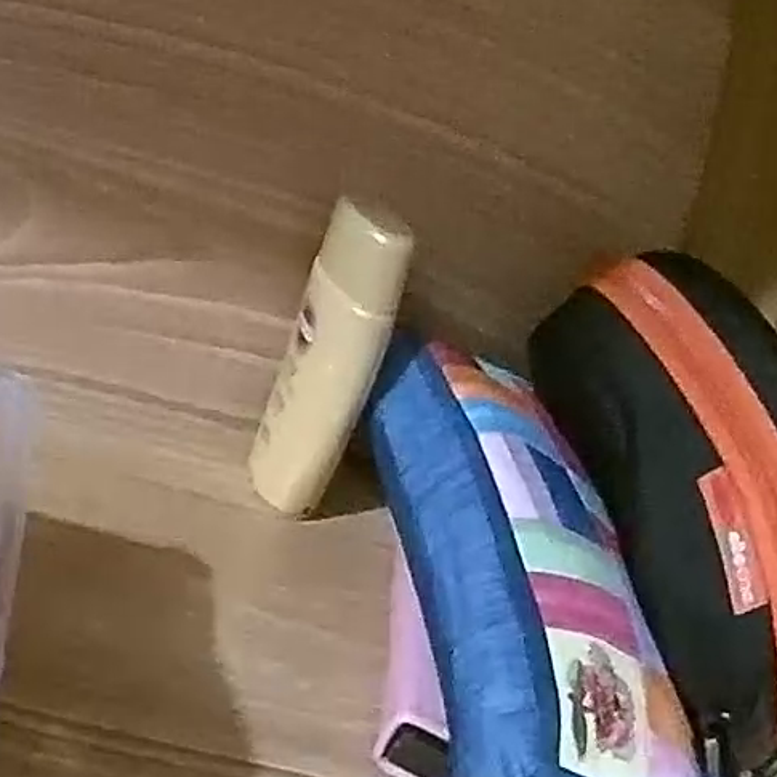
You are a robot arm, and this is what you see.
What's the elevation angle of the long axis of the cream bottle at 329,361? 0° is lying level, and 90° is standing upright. 88°
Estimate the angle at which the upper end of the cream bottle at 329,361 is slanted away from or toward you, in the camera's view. Toward me by 25°
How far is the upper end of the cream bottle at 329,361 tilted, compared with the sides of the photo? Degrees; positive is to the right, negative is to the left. 20
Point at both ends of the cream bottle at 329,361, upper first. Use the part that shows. 378,210 and 270,508
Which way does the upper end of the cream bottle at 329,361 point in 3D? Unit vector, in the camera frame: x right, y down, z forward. (0.40, -0.82, -0.41)
